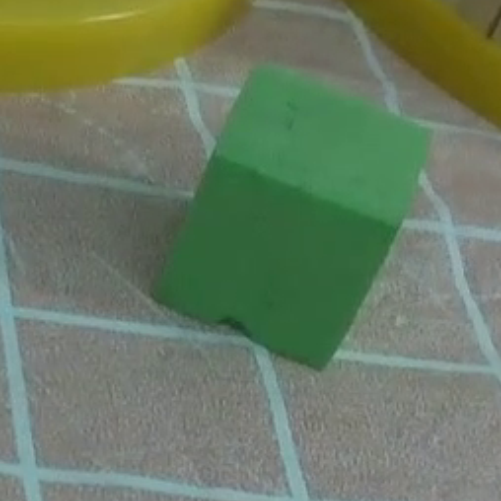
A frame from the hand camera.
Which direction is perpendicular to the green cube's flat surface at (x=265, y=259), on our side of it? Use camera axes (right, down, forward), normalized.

x=-0.20, y=0.52, z=-0.83

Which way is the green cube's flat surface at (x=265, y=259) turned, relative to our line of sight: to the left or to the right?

Left

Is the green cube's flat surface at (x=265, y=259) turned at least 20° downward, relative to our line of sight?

Yes

